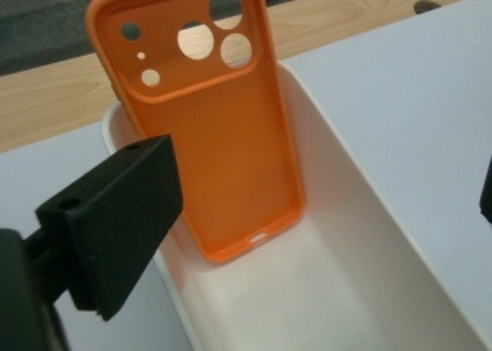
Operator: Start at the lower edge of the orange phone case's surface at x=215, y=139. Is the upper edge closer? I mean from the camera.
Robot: yep
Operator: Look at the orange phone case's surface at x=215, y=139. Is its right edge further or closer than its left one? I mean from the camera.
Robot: further
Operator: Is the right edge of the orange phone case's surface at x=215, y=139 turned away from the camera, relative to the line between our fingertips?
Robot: yep
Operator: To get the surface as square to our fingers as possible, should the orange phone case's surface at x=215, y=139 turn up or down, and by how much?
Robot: turn it up by 13°
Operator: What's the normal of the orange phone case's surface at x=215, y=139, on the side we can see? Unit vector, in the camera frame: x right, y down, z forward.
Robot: x=0.32, y=0.45, z=-0.84
